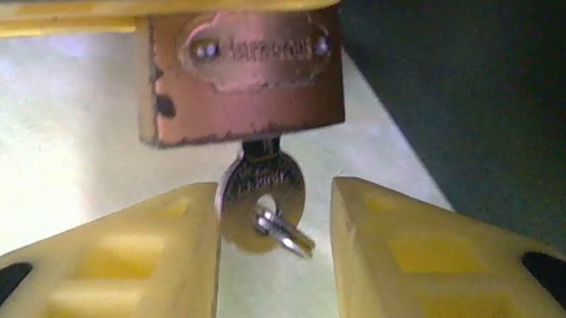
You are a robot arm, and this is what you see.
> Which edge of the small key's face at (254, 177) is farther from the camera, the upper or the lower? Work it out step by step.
Normal (right, down, forward): x=0.52, y=0.46, z=-0.72
Result: lower
